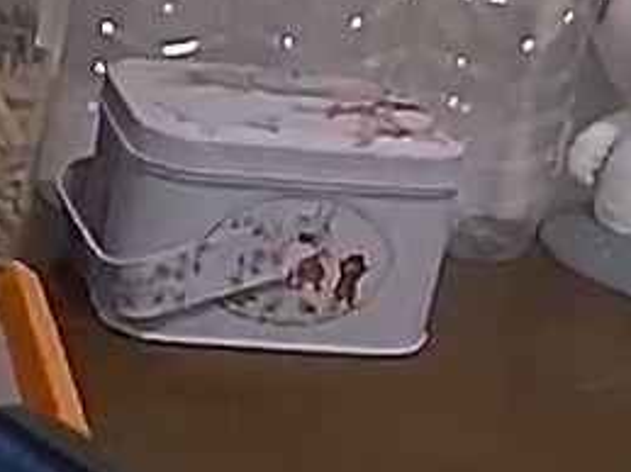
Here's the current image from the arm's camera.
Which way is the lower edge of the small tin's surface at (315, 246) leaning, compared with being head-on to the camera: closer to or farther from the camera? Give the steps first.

Normal (right, down, forward): (0.33, 0.30, -0.89)
Result: Farther

